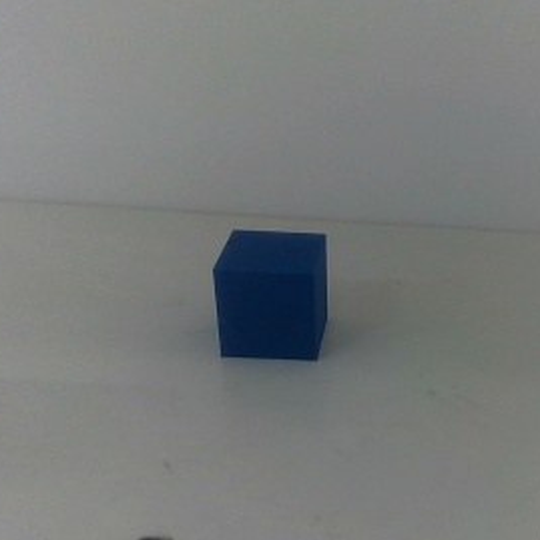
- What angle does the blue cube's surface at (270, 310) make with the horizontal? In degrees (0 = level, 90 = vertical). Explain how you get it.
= Normal (right, down, forward): [-0.12, 0.48, -0.87]
Up: [-0.03, -0.91, -0.41]
Result: 86 degrees
